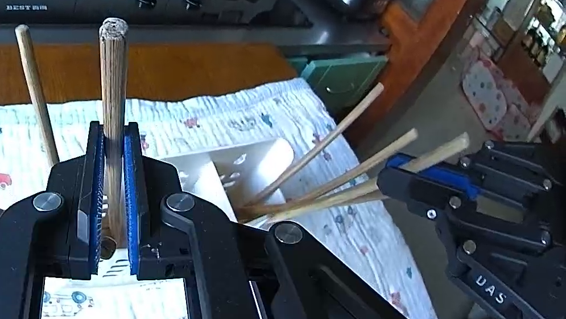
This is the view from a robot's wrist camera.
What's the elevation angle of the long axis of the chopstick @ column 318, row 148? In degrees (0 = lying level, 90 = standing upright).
54°
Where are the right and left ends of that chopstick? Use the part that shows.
column 382, row 84 and column 248, row 205
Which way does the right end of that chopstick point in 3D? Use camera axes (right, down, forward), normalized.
(0.77, -0.63, -0.12)
